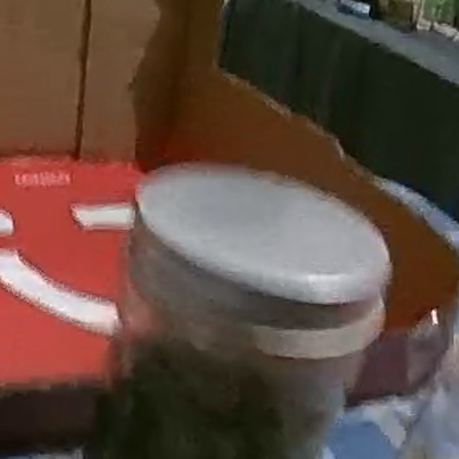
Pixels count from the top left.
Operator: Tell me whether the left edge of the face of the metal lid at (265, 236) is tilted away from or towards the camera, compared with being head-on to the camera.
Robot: Towards.
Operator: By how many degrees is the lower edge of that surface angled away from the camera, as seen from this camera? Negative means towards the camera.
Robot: -65
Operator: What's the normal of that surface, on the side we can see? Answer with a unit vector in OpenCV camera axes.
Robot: x=0.20, y=-0.89, z=-0.41
